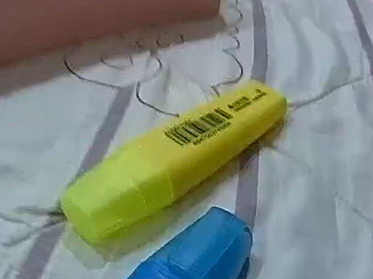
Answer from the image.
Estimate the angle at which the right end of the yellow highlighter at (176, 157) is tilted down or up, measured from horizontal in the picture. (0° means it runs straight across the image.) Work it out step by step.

Ends: right (279, 89); left (70, 223)
Result: Up by 33°.

